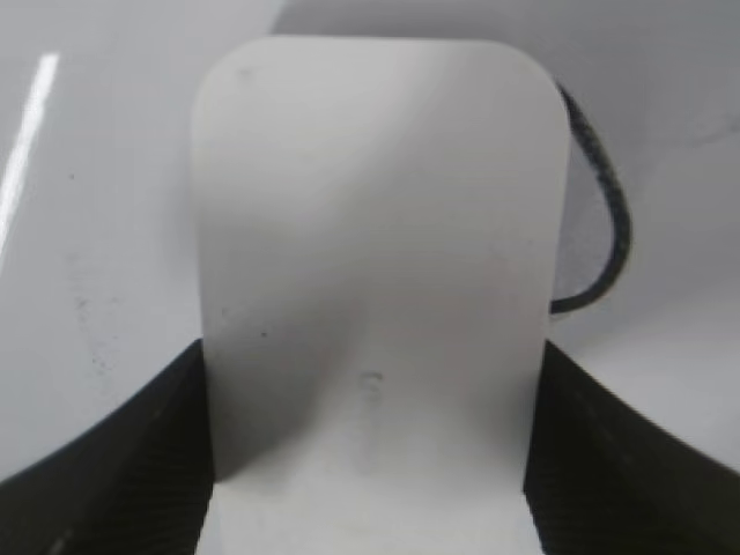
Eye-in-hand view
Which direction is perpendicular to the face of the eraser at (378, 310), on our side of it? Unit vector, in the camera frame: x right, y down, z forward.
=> (-0.03, 0.27, -0.96)
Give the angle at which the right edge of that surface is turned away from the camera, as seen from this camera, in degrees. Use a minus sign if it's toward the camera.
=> -1
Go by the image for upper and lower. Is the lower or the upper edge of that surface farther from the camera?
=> Lower
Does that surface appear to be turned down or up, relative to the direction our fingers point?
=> Up
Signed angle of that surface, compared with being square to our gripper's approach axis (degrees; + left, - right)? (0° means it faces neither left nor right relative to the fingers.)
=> 3
